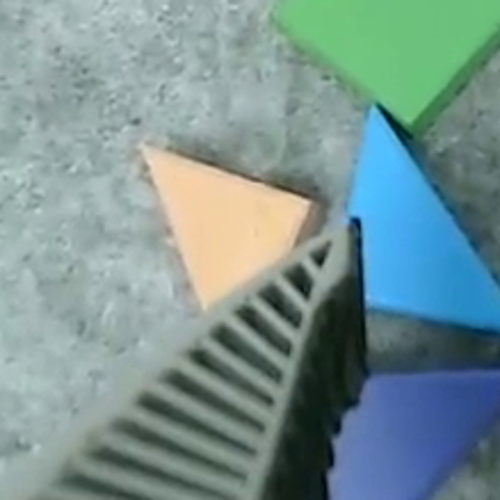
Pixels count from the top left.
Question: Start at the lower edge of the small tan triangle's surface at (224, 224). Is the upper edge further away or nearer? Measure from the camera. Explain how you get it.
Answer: Normal (right, down, forward): [-0.40, -0.11, -0.91]
Result: further away

